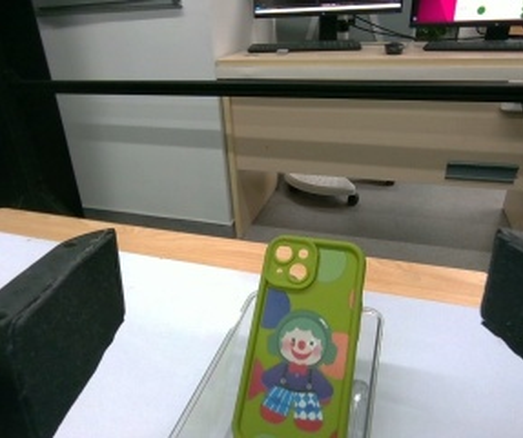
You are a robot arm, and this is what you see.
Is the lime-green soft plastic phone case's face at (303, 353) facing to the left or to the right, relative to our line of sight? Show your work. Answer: Normal (right, down, forward): x=-0.26, y=-0.38, z=-0.89
Result: to the left
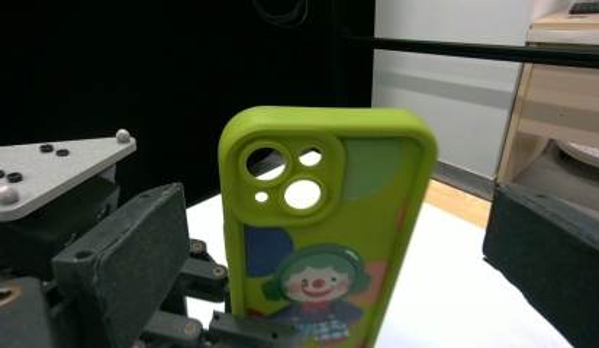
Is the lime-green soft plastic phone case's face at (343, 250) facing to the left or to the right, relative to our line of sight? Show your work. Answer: Normal (right, down, forward): x=0.09, y=0.53, z=-0.84
Result: to the right
